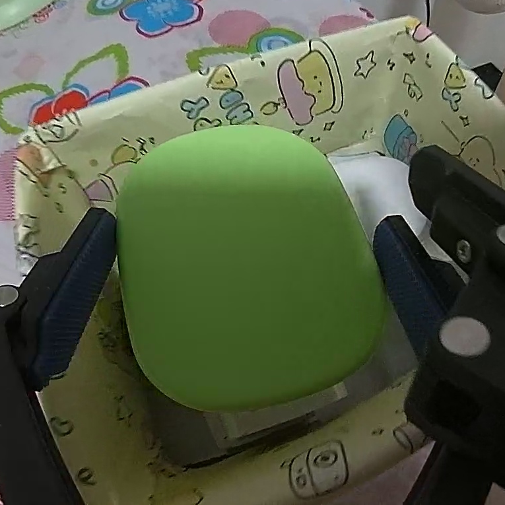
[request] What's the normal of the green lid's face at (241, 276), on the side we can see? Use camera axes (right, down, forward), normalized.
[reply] [0.02, -0.24, -0.97]
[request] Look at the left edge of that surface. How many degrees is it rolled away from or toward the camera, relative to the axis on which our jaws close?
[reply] away from the camera by 1°
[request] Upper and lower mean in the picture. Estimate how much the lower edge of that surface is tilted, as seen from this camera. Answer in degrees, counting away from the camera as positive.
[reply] -11
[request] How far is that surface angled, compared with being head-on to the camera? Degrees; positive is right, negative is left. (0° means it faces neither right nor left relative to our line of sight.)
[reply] 0
